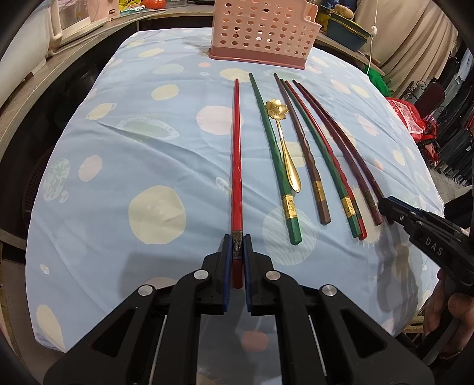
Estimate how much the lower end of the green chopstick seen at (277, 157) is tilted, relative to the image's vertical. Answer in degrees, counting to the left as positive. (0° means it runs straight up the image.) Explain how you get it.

Ends: lower (296, 244); upper (249, 73)
Result: -15

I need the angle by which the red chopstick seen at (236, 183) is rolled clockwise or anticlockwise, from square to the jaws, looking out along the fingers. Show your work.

Ends: upper (236, 79); lower (237, 288)
Axis, lower to upper (right, down, forward): (0.00, -0.89, 0.45)
Fingers: (-0.01, -0.27, 0.96)
Result: 0 deg.

